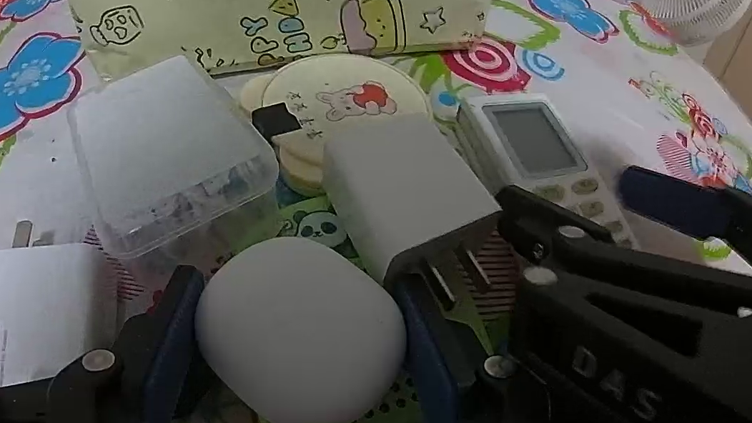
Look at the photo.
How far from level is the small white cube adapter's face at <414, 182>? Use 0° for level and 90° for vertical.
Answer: 1°.
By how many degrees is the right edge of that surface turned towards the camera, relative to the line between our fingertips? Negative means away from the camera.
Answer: 3
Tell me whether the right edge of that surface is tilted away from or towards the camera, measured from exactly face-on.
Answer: Away from the camera.
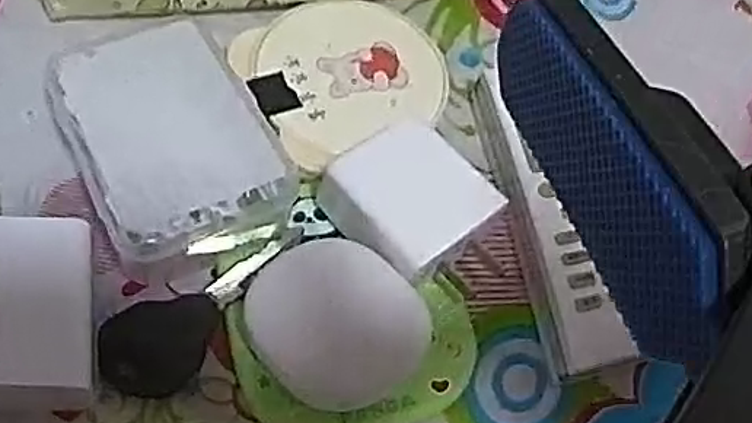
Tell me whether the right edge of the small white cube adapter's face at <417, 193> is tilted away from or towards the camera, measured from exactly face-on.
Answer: Away from the camera.
